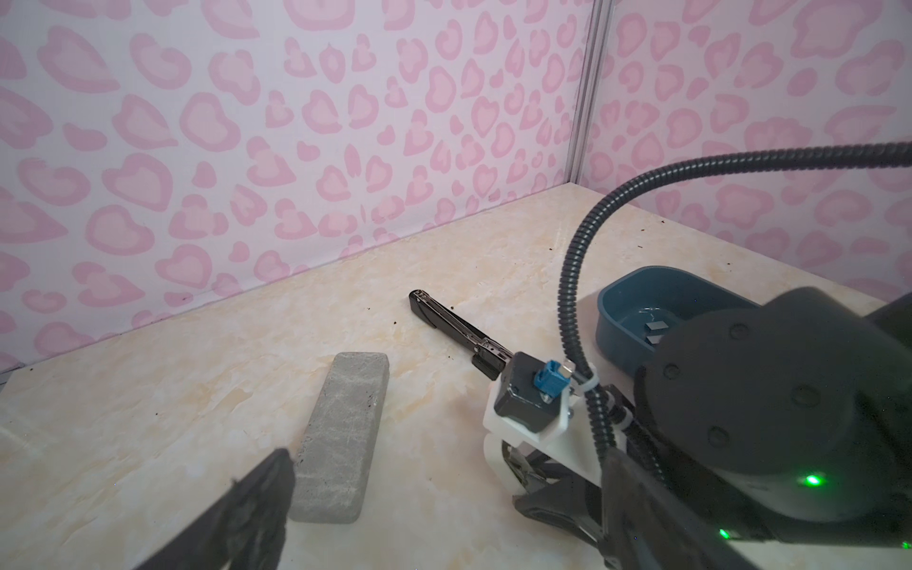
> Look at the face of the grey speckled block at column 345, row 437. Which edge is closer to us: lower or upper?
Lower.
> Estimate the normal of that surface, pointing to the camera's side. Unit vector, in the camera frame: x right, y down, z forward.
(-0.01, -0.80, -0.60)
